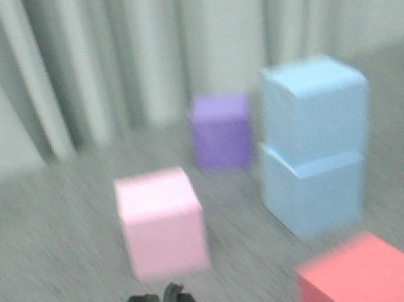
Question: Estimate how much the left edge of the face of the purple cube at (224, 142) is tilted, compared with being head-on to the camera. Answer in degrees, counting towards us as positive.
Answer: -7

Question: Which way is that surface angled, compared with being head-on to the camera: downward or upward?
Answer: downward

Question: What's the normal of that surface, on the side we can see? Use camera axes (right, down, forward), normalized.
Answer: [-0.15, 0.46, -0.87]

